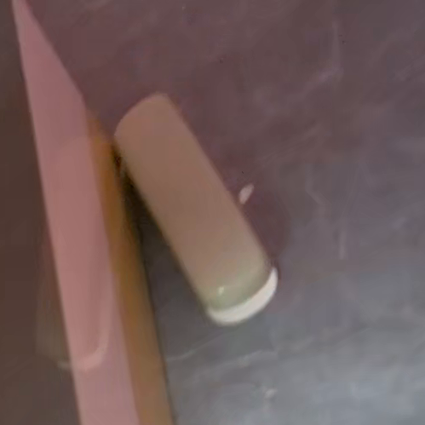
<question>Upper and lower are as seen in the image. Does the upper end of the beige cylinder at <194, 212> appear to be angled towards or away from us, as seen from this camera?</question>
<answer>Away</answer>
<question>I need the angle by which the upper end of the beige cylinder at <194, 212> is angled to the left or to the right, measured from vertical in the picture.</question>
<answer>Left by 29 deg</answer>
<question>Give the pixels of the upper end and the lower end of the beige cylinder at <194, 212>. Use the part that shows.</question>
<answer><134, 105> and <251, 316></answer>
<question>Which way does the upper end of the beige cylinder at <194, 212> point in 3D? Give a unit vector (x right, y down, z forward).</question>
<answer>[-0.49, -0.76, 0.43]</answer>
